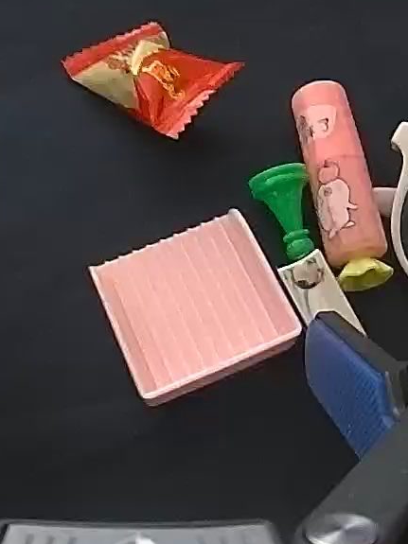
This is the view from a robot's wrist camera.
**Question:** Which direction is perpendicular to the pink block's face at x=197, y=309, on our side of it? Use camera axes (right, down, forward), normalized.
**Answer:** (-0.06, -0.45, -0.89)

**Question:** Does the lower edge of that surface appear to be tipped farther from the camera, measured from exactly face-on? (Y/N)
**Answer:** N

